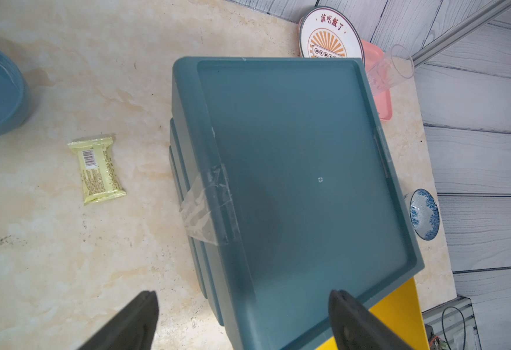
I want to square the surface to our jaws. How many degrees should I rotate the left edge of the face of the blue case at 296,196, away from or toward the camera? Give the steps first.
Normal (right, down, forward): (0.45, -0.18, -0.87)
Line between the fingertips: (1.00, 0.00, 0.10)
Result: Turn it away from the camera by 22 degrees
